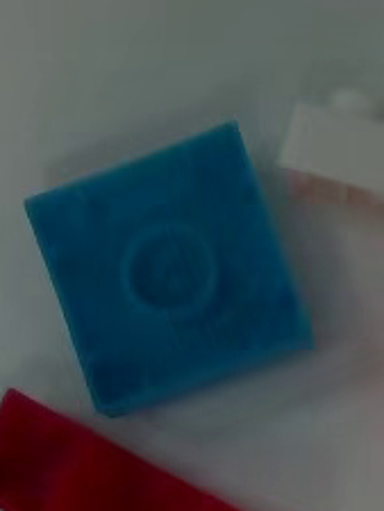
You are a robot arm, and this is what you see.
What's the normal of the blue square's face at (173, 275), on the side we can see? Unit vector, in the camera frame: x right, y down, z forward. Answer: x=-0.18, y=-0.23, z=-0.96
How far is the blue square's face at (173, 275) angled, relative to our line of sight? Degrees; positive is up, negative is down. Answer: 13
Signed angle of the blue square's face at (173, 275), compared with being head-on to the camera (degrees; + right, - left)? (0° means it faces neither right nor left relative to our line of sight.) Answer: -11
